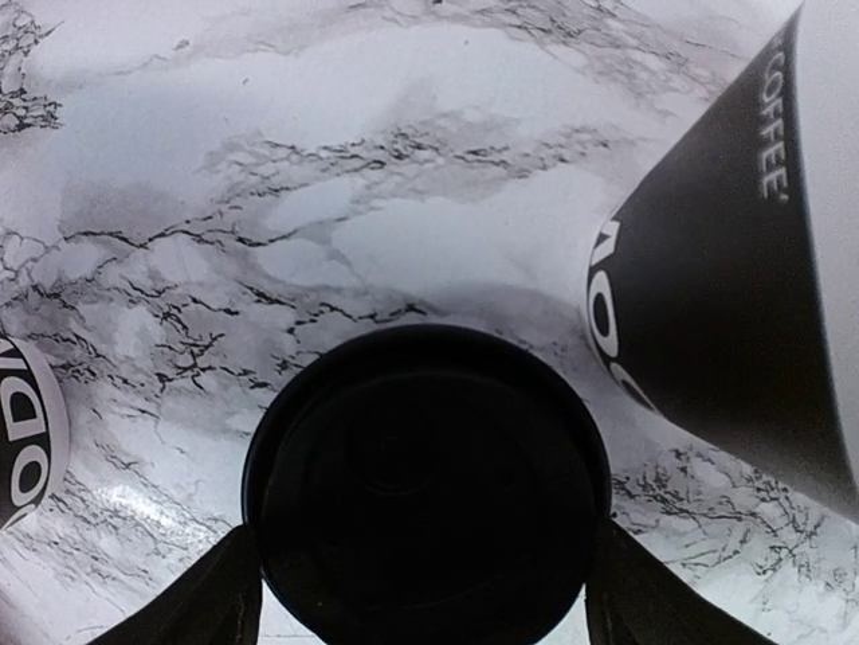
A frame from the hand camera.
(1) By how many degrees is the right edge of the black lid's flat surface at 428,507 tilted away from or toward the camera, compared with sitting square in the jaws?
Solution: 1 degree toward.
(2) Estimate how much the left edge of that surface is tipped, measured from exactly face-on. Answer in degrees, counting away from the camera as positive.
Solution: 0
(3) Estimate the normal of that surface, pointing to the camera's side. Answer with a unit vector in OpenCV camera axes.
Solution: [0.01, -0.11, -0.99]
